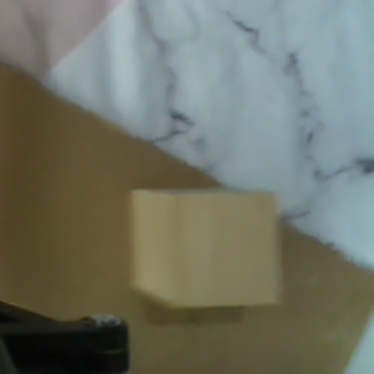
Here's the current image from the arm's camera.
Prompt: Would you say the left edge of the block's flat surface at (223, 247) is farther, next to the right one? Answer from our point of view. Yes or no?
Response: No

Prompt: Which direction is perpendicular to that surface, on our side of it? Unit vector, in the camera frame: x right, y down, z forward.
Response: x=0.42, y=0.02, z=-0.91

